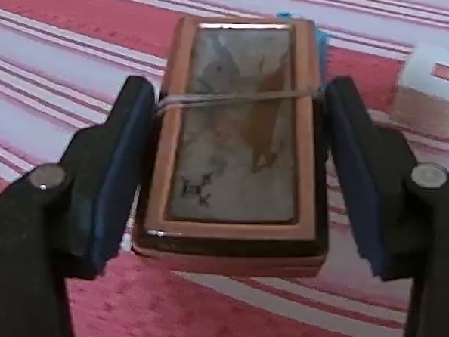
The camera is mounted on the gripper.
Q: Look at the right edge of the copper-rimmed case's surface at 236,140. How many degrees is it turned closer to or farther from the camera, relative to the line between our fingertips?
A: 2 degrees closer to the camera
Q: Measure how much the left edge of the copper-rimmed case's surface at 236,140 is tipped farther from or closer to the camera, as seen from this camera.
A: 2 degrees farther from the camera
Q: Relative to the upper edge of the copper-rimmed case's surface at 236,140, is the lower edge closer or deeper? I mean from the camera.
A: closer
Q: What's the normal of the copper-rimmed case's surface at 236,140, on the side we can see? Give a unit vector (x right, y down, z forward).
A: (-0.05, -0.48, -0.88)
